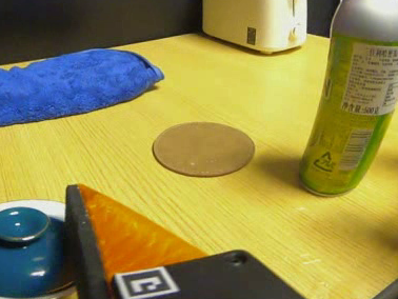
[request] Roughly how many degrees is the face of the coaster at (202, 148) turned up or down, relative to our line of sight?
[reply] 55 degrees up.
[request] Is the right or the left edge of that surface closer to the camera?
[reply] Left.
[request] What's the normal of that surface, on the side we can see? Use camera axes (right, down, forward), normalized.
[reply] (0.10, -0.82, -0.57)
